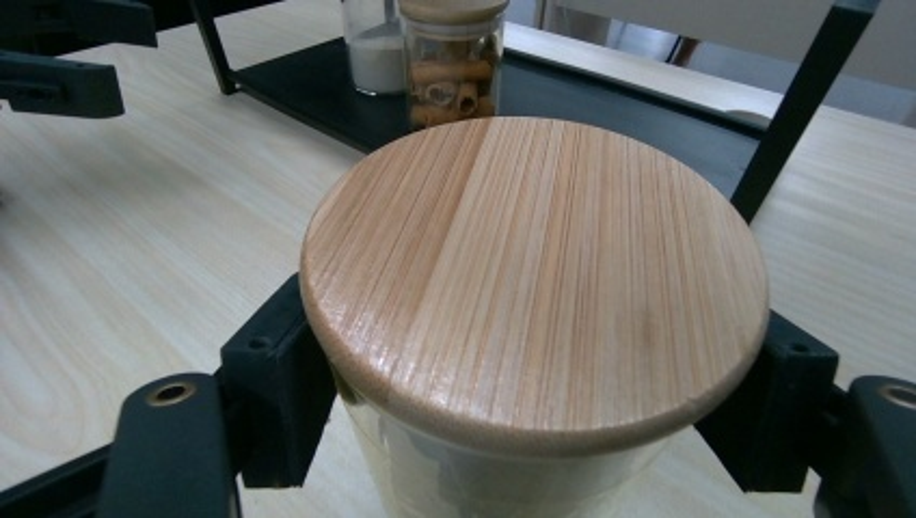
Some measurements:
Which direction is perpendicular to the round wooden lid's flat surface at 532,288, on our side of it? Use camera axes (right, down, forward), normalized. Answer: x=0.01, y=-0.71, z=-0.71
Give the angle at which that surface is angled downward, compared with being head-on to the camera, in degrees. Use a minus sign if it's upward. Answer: -42
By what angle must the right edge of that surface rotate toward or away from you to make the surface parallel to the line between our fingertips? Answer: 0 degrees
